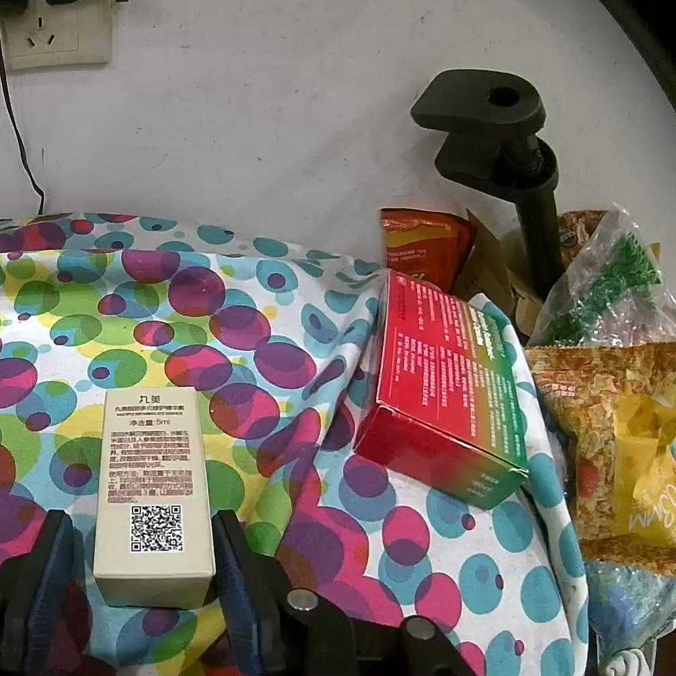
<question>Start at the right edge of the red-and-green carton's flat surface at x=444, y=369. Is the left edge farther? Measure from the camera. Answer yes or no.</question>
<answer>no</answer>
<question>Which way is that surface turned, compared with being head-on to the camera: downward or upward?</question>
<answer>up</answer>
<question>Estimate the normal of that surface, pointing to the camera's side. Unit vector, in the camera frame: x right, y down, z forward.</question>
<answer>x=0.27, y=-0.76, z=-0.59</answer>
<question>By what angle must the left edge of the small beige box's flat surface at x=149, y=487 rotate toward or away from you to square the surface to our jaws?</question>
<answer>turn it 3° toward me</answer>
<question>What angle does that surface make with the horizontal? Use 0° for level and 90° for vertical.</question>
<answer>3°</answer>
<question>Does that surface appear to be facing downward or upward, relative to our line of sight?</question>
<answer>up</answer>
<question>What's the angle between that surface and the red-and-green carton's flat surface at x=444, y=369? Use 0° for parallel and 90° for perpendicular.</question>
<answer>2°</answer>
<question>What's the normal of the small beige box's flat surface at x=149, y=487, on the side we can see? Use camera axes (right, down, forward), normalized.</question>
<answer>x=0.30, y=-0.74, z=-0.60</answer>
